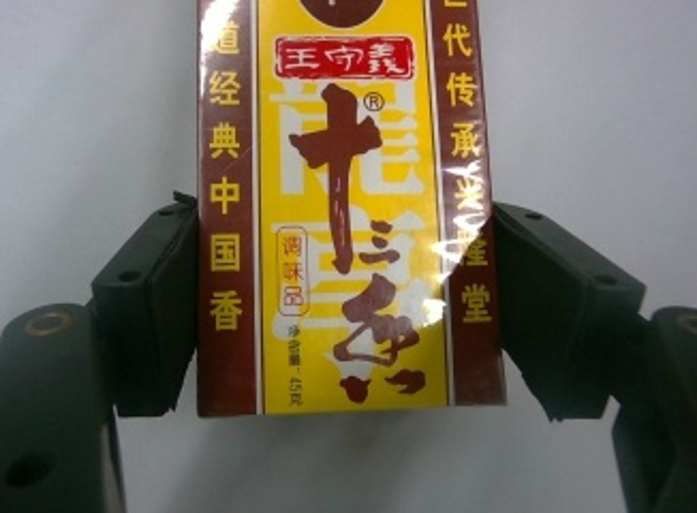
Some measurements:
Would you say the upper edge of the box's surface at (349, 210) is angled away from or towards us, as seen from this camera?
away
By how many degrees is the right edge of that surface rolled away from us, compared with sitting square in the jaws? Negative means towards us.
3
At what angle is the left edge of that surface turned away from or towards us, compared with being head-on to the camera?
8° towards
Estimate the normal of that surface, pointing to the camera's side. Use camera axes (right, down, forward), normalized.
(0.13, -0.13, -0.98)
